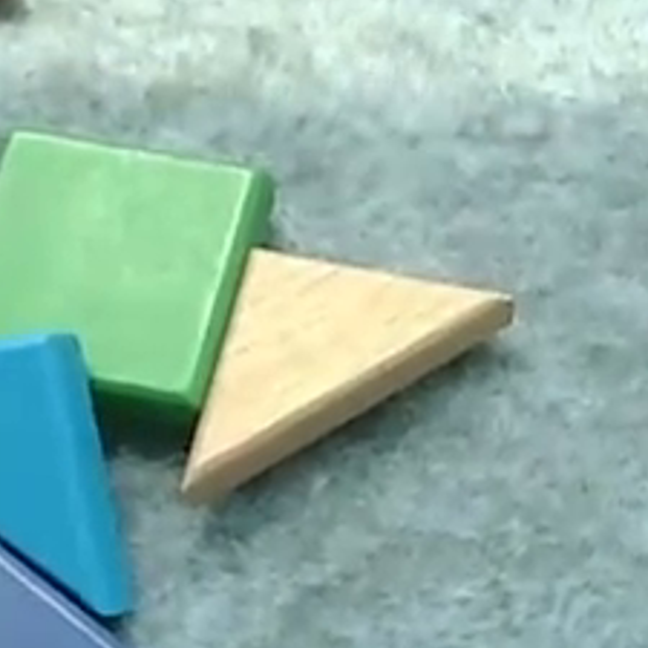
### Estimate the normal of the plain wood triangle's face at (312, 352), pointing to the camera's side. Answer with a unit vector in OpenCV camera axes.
x=-0.07, y=-0.44, z=-0.89

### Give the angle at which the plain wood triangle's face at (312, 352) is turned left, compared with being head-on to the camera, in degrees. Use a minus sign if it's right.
5

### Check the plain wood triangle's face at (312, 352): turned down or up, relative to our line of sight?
Up

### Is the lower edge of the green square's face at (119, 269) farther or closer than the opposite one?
Closer

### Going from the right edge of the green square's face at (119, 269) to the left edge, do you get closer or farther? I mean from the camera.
Farther

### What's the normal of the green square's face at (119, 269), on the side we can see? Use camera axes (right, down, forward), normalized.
x=-0.15, y=-0.47, z=-0.87

